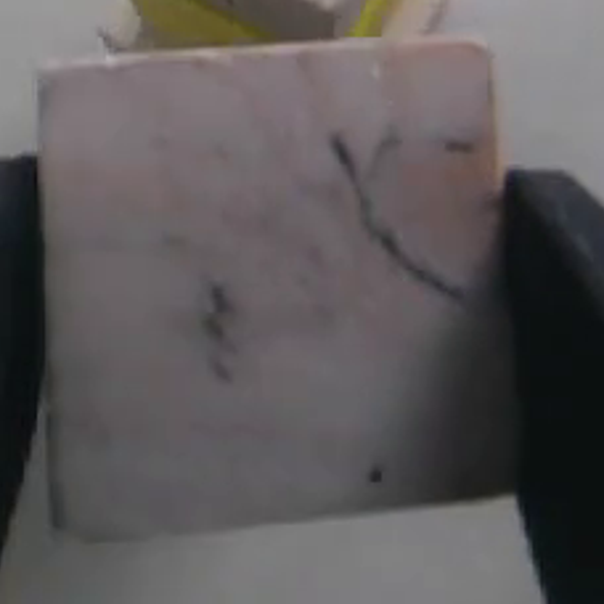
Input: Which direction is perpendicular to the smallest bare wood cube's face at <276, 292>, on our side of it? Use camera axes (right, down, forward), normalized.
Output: [0.14, 0.17, -0.97]
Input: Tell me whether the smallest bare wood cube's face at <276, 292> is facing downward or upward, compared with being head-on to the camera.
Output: downward
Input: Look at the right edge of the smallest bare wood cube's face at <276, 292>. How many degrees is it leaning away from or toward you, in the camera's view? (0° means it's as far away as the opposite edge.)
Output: 7° away from me
